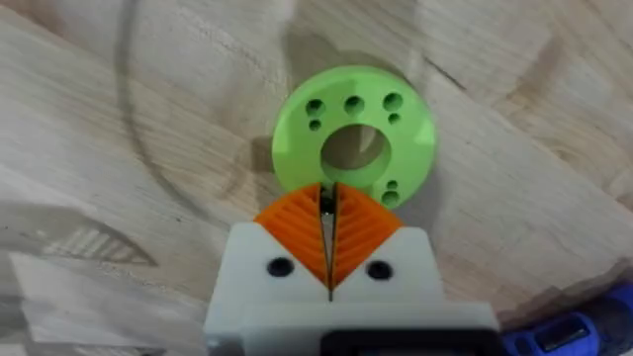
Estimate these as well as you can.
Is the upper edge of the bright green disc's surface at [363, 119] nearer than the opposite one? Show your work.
Normal (right, down, forward): x=0.03, y=0.51, z=-0.86
Result: Yes
